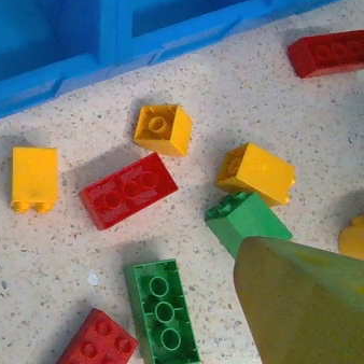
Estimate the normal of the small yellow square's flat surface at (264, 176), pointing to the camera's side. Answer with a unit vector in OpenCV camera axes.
[0.42, -0.17, -0.89]
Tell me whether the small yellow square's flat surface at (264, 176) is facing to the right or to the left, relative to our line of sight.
Right.
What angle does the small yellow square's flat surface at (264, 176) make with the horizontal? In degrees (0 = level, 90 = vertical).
0°.
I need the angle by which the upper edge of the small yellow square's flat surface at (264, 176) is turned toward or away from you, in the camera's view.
Away by 14°.
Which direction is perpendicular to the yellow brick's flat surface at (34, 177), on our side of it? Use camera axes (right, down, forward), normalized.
[0.41, -0.17, -0.89]
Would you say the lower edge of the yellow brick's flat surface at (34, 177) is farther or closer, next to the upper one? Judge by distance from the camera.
Closer.
